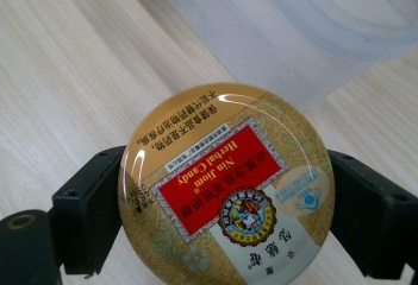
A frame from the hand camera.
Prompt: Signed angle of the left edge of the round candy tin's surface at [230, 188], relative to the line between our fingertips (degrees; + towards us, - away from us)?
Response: -1

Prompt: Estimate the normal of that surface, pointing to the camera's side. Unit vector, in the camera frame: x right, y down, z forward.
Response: [0.05, -0.14, -0.99]

